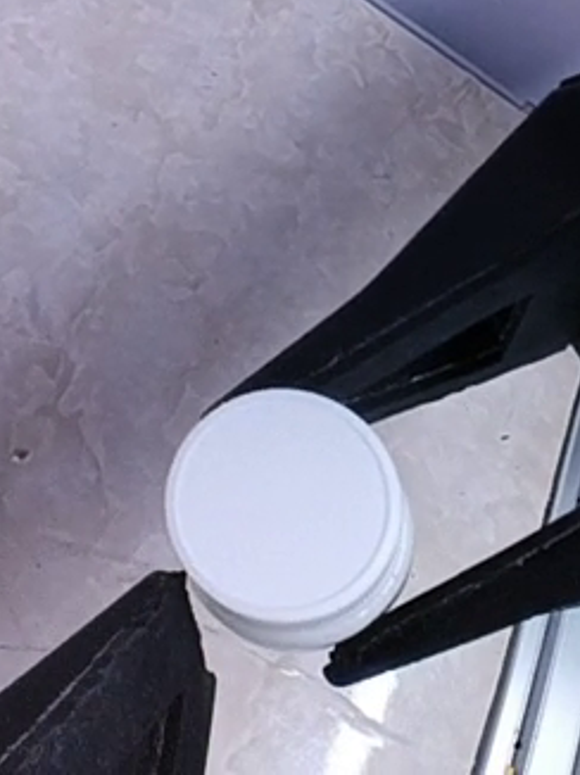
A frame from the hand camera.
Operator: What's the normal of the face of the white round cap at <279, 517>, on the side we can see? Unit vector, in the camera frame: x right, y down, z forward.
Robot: (-0.06, -0.34, -0.94)
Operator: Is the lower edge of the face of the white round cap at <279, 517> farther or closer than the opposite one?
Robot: closer
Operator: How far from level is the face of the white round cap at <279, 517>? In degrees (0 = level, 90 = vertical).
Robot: 26°
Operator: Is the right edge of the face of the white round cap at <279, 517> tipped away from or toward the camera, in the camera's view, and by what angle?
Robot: toward the camera by 5°
